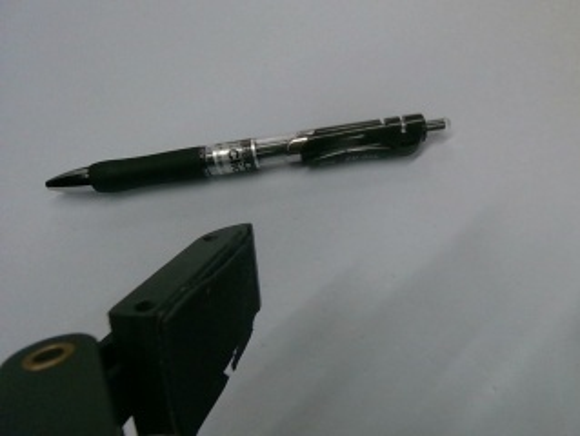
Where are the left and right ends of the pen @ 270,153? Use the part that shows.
45,184 and 449,129
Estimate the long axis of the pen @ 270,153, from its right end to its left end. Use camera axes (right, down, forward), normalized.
x=-0.98, y=0.16, z=0.09
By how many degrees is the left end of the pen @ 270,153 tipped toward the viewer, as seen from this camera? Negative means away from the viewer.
-8
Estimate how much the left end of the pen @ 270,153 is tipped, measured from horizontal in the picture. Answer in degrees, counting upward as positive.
-8
